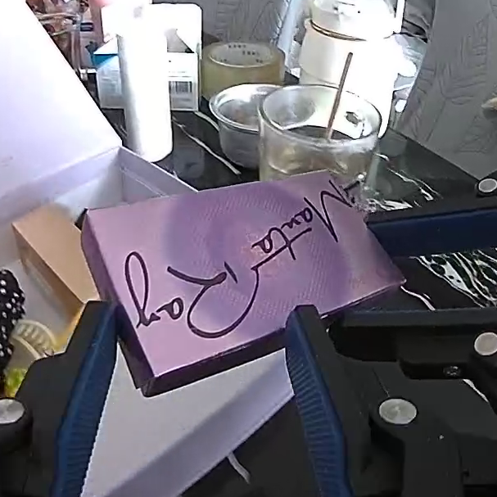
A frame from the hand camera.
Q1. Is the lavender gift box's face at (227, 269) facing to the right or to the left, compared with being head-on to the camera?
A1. Right

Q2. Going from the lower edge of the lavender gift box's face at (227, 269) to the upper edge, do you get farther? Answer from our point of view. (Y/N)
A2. Y

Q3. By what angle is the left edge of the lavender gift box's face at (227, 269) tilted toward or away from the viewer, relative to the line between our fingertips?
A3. 17 degrees toward

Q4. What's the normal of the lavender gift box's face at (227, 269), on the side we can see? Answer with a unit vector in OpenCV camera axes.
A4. x=0.38, y=-0.52, z=-0.77

